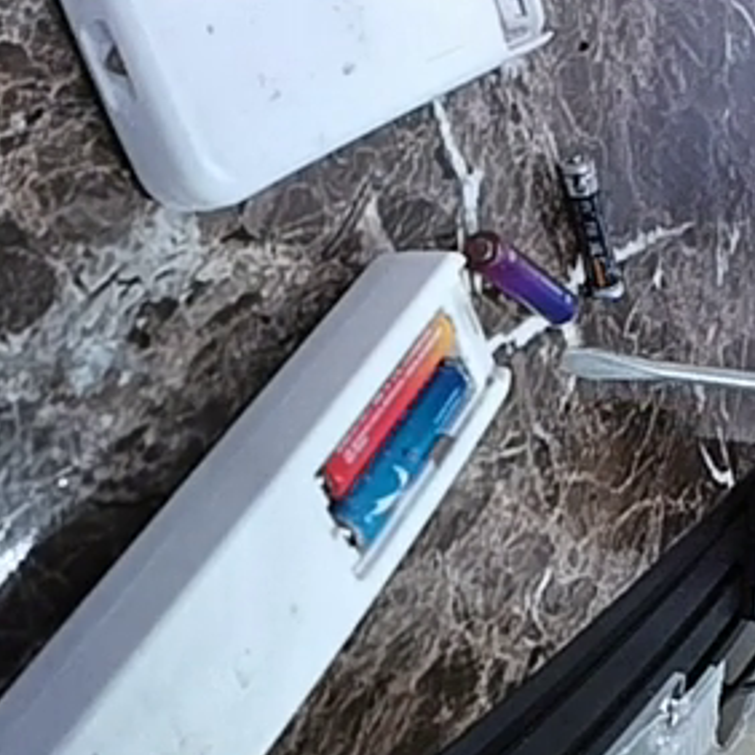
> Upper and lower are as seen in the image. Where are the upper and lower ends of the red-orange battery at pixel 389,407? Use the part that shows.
452,321 and 325,493
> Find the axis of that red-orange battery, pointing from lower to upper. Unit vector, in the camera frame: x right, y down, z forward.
x=0.49, y=-0.63, z=0.60
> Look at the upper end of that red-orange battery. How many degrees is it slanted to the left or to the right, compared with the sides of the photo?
36° to the right
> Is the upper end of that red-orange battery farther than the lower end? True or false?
true
